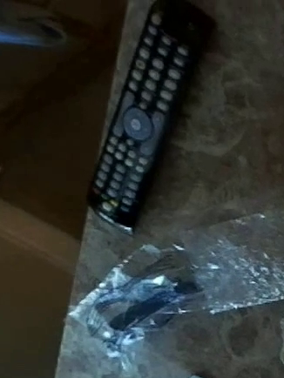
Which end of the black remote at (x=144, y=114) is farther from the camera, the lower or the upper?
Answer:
lower
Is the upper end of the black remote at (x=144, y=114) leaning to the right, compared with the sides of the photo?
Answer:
yes
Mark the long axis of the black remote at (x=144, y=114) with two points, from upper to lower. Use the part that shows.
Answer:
(x=186, y=1) and (x=104, y=224)
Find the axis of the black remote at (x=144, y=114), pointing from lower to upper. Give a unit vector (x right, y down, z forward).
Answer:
[0.32, -0.81, -0.49]
